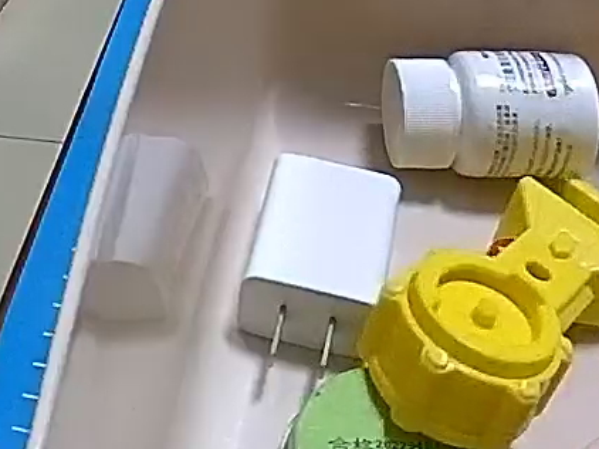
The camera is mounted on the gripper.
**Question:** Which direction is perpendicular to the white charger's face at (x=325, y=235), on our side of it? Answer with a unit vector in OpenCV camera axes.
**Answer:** x=0.14, y=-0.67, z=-0.73

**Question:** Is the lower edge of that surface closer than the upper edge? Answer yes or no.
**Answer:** Yes

